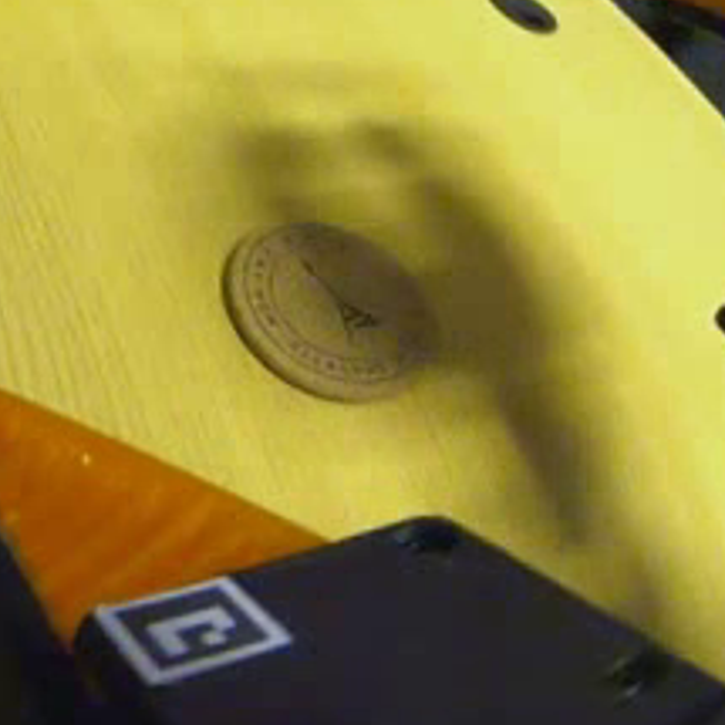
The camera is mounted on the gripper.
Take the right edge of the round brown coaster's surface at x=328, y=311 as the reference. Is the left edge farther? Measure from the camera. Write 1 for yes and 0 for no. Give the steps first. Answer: Normal (right, down, forward): x=0.56, y=-0.53, z=-0.64
Result: 0
